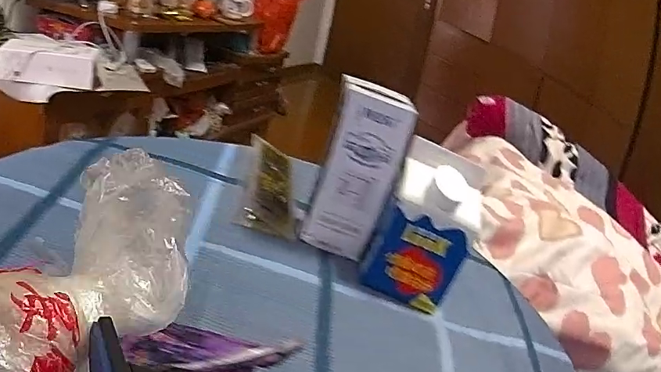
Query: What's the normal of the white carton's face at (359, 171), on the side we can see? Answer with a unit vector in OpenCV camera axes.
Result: x=0.00, y=0.41, z=-0.91
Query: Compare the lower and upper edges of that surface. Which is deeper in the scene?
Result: Lower.
